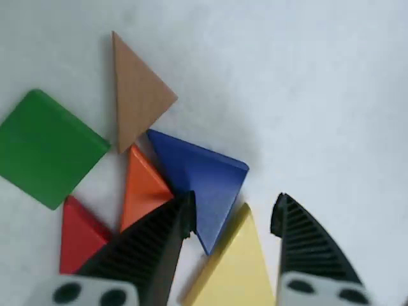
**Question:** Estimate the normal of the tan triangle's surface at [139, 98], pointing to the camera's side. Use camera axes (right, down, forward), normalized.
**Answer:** [0.15, 0.24, -0.96]

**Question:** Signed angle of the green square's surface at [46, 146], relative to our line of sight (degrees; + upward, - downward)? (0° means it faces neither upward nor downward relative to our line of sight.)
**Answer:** -15

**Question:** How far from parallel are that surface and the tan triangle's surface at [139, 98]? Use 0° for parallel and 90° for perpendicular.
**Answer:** 2°.

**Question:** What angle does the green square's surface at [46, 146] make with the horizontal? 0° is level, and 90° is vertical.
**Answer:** 1°.

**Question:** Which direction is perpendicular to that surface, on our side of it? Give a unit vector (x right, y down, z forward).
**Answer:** [0.15, 0.27, -0.95]

